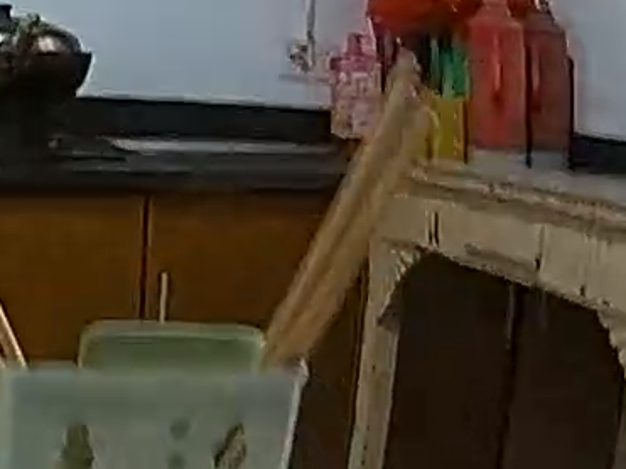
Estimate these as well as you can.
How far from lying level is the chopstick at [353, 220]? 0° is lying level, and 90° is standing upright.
66 degrees.
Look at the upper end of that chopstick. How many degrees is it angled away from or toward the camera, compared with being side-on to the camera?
3 degrees toward the camera.
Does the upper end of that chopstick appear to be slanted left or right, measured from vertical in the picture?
Right.
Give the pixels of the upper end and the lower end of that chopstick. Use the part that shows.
[425, 66] and [271, 370]
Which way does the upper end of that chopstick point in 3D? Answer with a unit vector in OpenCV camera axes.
(0.49, -0.87, -0.09)
